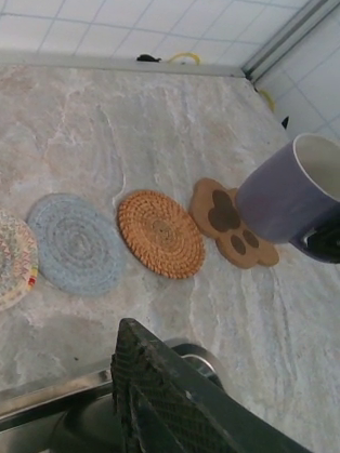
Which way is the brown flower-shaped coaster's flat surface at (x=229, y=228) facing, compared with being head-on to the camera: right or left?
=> right
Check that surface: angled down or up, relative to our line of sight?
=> up
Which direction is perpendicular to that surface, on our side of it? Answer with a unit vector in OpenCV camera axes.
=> [0.60, -0.47, -0.65]
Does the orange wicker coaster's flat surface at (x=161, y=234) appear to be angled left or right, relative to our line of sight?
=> right
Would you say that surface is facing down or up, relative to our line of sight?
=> up
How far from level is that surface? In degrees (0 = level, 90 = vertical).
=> 1°
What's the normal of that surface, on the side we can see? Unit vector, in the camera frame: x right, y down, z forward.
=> [0.60, -0.47, -0.64]
